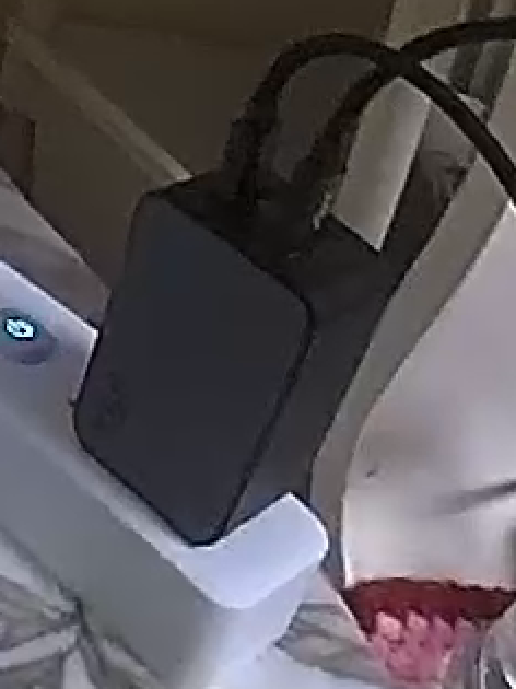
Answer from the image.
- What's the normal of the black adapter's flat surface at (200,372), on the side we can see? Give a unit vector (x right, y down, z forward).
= [-0.48, 0.32, -0.82]
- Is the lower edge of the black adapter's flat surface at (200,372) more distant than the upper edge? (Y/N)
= Y
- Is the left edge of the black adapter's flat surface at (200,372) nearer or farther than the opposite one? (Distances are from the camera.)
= farther
